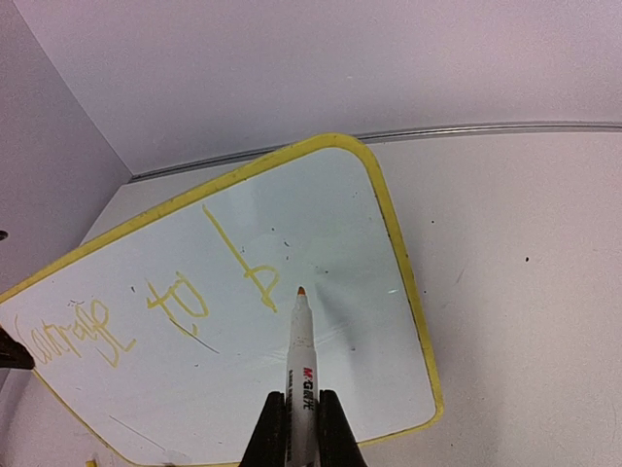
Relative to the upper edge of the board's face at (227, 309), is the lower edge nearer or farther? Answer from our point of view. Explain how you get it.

Normal (right, down, forward): [-0.03, 0.38, -0.92]
Result: farther

